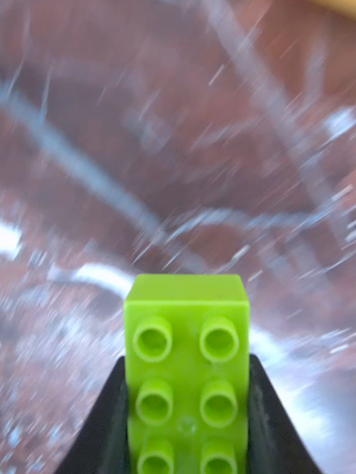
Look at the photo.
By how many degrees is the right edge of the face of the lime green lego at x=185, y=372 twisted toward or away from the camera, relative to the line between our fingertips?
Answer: toward by 1°
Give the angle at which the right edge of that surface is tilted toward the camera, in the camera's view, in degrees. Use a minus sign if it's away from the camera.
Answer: 0
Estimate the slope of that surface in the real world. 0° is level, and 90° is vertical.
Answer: 0°
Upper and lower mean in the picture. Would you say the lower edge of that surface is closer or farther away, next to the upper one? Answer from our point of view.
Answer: farther away
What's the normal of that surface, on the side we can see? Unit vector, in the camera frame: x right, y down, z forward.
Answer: x=-0.03, y=0.15, z=-0.99
